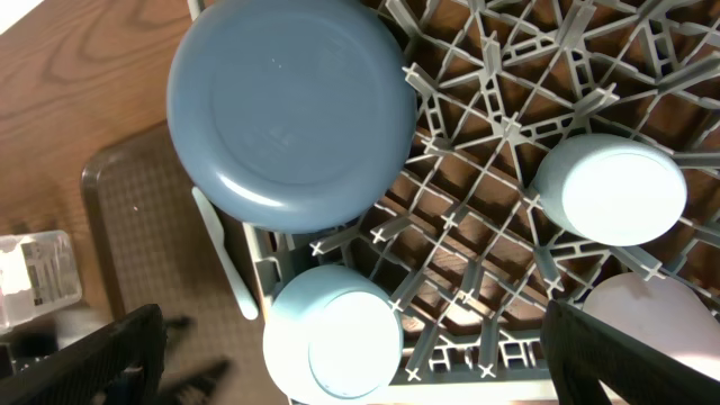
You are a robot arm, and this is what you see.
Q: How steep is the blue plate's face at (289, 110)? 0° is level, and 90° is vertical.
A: 31°
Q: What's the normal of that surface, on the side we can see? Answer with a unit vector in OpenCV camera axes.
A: x=0.15, y=0.10, z=-0.98
